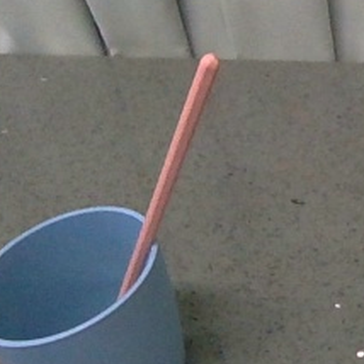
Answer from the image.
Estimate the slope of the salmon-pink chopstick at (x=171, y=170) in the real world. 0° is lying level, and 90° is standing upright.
62°
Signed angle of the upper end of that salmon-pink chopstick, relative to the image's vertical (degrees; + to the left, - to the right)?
-20
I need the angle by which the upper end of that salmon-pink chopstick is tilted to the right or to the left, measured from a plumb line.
28° to the right
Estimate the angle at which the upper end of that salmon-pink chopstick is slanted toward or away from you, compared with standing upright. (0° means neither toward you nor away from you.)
6° toward me
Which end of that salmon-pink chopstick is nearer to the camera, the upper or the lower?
The upper end
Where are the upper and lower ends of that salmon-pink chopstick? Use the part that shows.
(x=213, y=54) and (x=124, y=297)
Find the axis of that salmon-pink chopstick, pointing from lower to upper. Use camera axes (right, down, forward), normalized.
x=0.24, y=-0.76, z=-0.61
